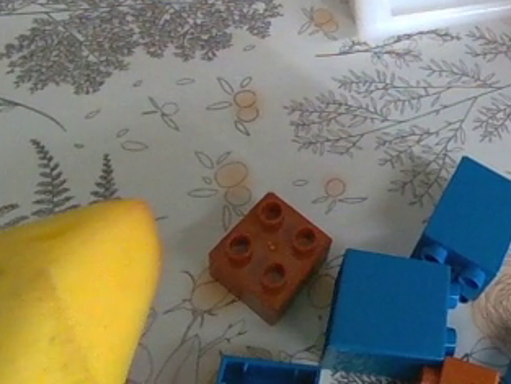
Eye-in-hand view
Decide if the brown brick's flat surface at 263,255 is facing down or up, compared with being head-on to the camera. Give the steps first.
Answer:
Normal (right, down, forward): (-0.01, -0.39, -0.92)
Result: up
